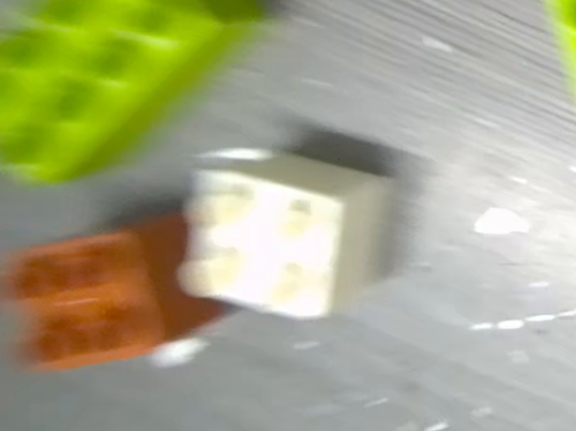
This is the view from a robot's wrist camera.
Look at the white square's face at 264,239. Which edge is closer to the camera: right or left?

the right edge

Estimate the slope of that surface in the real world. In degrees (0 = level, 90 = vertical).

6 degrees

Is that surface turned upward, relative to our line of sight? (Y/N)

N

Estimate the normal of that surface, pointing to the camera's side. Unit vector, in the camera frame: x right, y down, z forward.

x=-0.64, y=0.19, z=-0.75

